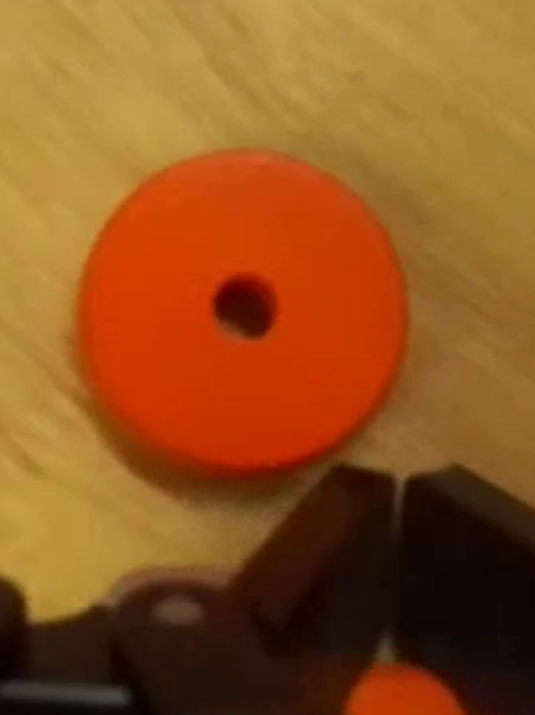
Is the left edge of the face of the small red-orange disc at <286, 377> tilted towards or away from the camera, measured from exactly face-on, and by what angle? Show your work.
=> Normal (right, down, forward): x=0.14, y=-0.07, z=-0.99
Result: Towards the camera by 9°.
